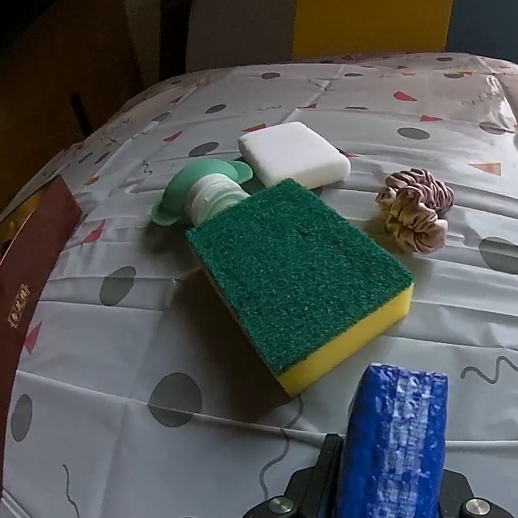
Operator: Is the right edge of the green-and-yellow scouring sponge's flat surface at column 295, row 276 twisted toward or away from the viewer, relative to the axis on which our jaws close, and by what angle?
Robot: away from the viewer by 5°
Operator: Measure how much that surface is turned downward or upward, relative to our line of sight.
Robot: upward by 40°
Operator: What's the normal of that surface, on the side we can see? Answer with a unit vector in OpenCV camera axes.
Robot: x=-0.22, y=-0.68, z=-0.70
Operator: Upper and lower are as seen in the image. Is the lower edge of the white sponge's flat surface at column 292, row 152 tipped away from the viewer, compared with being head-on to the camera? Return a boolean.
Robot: false
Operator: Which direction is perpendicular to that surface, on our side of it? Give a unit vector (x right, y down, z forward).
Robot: x=-0.21, y=-0.68, z=-0.71
